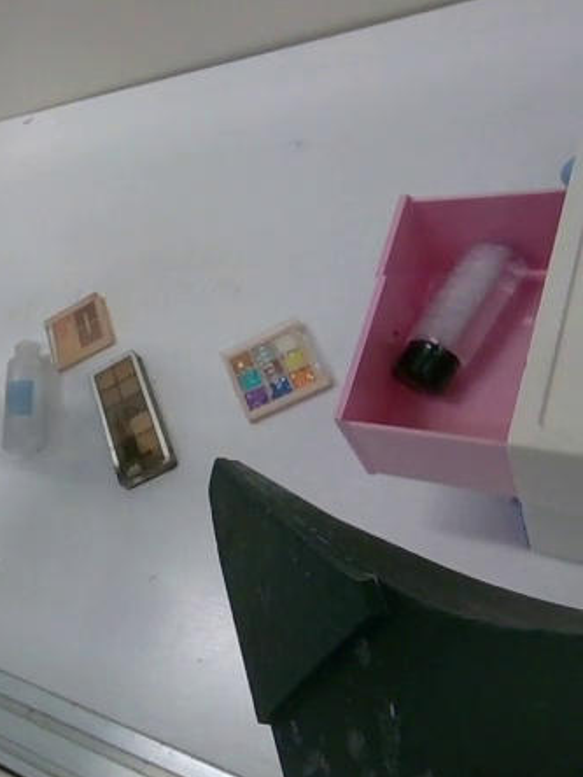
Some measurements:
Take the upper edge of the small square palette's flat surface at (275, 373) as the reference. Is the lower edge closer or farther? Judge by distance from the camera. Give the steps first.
Normal (right, down, forward): x=-0.29, y=-0.46, z=-0.84
Result: Closer.

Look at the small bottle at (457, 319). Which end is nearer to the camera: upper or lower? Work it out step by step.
Ends: lower (411, 386); upper (506, 246)
Axis, upper to lower (right, down, forward): x=-0.53, y=0.79, z=-0.32
Result: The lower end.

